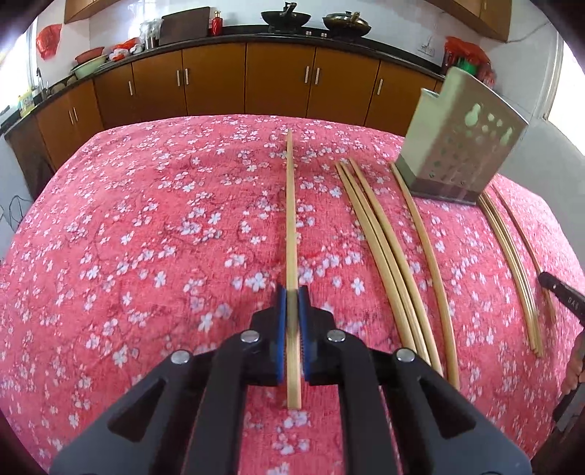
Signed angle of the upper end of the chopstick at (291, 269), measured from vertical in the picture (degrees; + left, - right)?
1

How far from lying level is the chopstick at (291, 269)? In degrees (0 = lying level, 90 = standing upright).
1 deg

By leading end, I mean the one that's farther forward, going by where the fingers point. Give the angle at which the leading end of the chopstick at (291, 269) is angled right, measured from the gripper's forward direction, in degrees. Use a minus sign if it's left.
-1

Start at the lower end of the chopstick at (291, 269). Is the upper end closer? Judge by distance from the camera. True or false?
false

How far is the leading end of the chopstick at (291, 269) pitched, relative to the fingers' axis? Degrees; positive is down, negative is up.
-36

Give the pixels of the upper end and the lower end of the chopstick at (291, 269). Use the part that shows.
(288, 128) and (294, 409)

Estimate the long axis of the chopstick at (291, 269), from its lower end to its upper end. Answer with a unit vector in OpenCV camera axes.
[-0.02, -0.78, 0.63]

